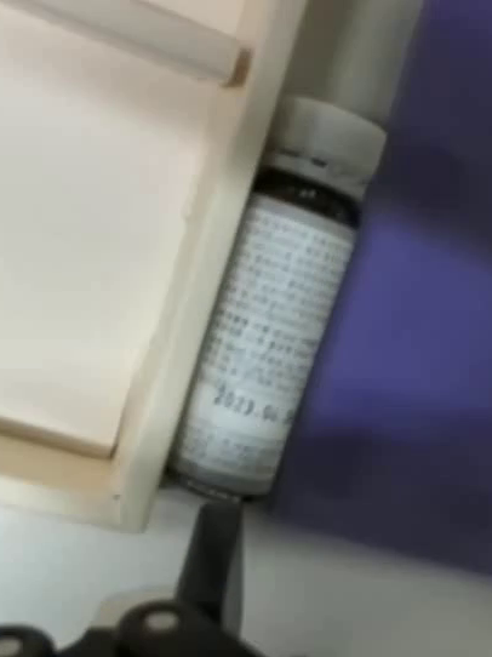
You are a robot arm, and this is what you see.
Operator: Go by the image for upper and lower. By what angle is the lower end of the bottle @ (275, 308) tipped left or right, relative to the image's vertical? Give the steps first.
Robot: Ends: lower (214, 496); upper (340, 108)
Result: 18° left
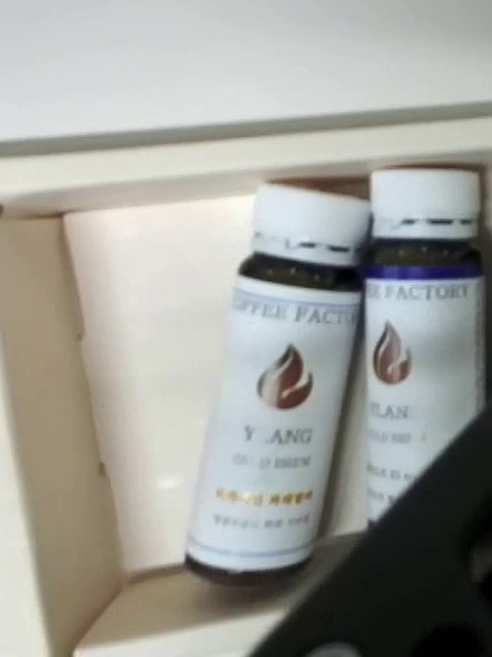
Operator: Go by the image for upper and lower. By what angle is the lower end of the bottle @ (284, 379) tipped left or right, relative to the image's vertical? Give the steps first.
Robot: Ends: lower (237, 585); upper (325, 192)
Result: 13° left
